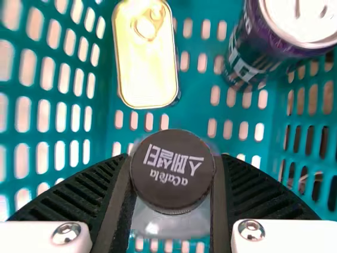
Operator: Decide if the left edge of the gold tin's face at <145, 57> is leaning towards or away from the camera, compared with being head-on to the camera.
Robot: Away from the camera
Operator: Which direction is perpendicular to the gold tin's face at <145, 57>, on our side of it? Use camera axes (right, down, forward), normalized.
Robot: [-0.11, 0.00, -0.99]
